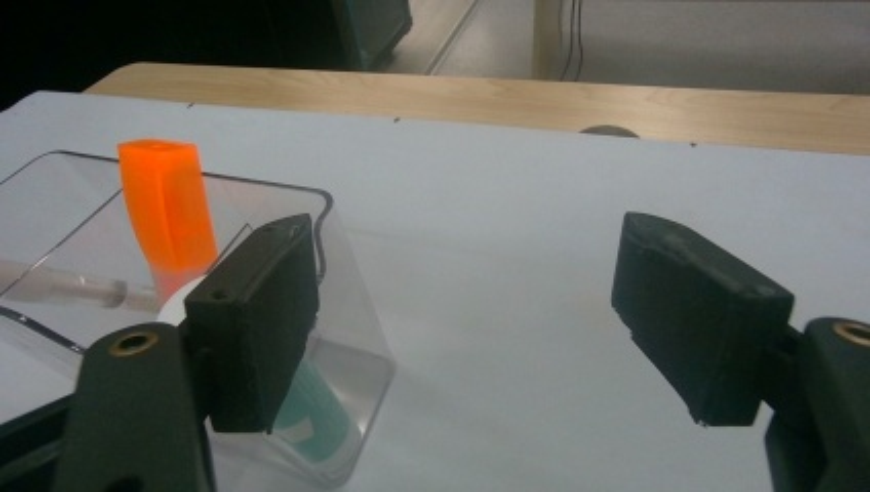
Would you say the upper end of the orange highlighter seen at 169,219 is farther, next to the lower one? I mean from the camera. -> nope
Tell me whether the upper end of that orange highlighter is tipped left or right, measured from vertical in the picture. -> left
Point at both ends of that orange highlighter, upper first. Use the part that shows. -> 145,140 and 191,293
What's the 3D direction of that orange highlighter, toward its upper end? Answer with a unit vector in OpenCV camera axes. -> [-0.06, -0.93, -0.37]
